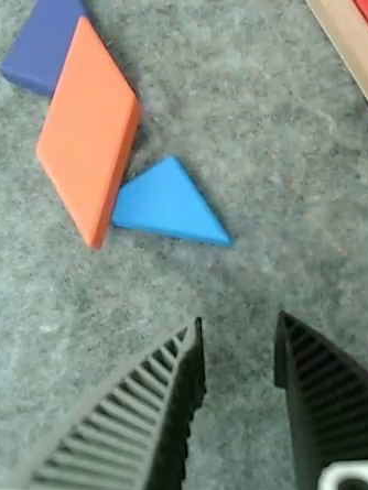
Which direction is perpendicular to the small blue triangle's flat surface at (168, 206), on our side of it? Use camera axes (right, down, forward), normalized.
(-0.20, -0.25, -0.95)
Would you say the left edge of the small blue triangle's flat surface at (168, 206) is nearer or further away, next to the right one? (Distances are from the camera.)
Further away.
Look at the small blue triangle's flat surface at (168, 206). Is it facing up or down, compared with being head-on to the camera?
Up.
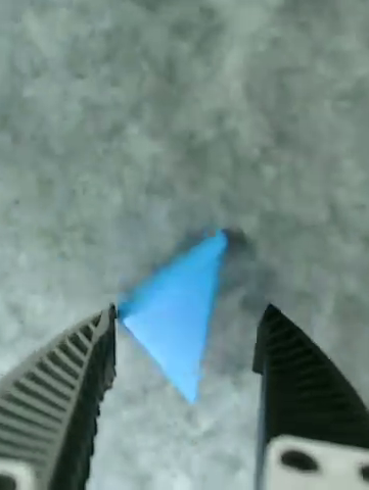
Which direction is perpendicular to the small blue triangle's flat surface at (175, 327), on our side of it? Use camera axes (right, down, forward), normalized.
(0.07, 0.31, -0.95)
